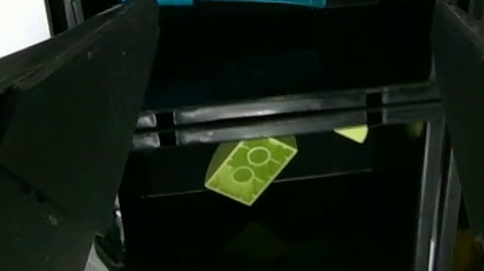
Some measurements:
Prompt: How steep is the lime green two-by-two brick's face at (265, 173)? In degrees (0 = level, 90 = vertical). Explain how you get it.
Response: Normal (right, down, forward): x=0.03, y=0.63, z=-0.78
Up: x=0.05, y=0.62, z=-0.78
Result: 1 degree

